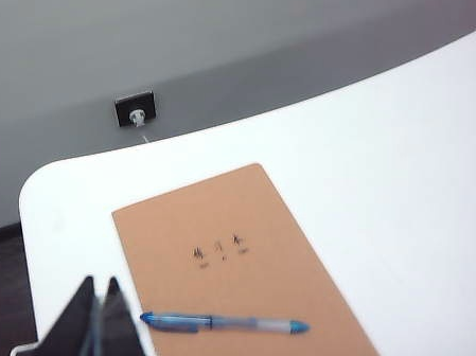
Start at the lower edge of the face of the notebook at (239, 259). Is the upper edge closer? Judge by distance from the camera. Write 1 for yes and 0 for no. 0
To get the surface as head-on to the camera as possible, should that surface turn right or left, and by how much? Turn it left by 3°.
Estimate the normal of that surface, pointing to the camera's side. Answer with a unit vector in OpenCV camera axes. [0.04, -0.56, -0.83]
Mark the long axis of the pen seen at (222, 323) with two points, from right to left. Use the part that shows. (308, 325) and (140, 320)
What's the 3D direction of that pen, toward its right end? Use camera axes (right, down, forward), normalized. [0.99, -0.01, 0.11]
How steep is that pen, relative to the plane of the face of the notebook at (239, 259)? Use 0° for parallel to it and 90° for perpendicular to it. 3°.
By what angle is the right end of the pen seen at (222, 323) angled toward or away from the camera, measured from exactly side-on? Away by 4°.
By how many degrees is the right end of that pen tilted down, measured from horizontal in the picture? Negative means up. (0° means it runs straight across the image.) 2
